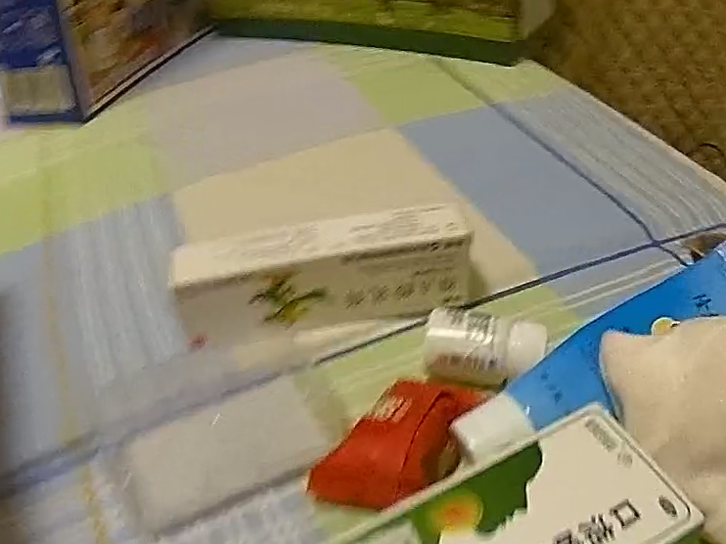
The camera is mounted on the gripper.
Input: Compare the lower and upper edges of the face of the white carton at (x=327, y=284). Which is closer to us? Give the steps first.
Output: Normal (right, down, forward): [0.19, 0.54, -0.82]
Result: the upper edge
